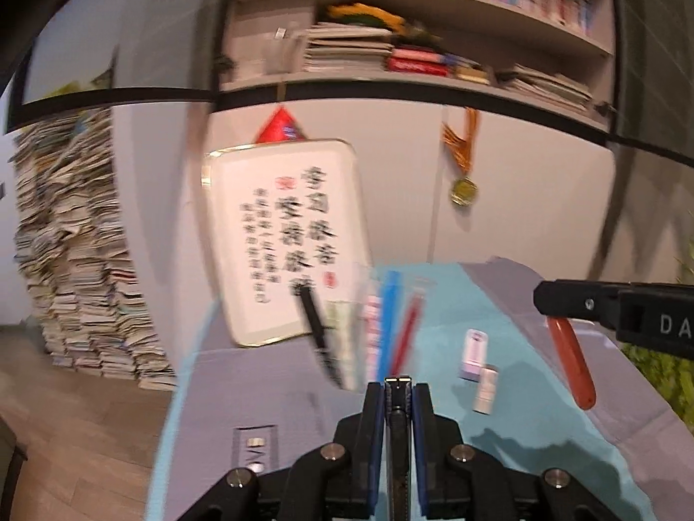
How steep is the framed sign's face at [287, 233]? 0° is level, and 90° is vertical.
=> 64°
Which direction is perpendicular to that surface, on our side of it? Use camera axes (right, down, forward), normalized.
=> x=0.31, y=-0.05, z=-0.95
